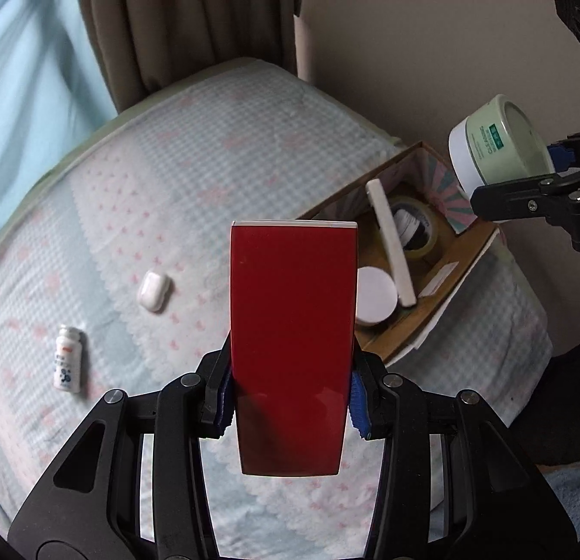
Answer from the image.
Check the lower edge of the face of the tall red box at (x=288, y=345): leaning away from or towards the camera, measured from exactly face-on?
away
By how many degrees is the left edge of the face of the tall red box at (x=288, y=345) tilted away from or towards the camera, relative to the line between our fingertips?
0 degrees
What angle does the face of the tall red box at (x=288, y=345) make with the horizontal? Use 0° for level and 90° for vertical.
21 degrees
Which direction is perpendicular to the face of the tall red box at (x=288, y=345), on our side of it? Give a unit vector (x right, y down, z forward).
[0.00, 0.08, -1.00]
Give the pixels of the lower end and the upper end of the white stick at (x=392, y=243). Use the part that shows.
(x=408, y=307) and (x=371, y=179)
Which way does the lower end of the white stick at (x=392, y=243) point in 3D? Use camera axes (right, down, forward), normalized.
[0.27, 0.96, 0.01]
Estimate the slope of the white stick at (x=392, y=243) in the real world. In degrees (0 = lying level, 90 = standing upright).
16 degrees
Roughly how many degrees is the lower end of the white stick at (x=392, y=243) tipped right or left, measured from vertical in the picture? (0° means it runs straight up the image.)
right by 16 degrees
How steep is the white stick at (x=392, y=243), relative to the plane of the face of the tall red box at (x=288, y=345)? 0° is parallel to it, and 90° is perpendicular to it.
4 degrees
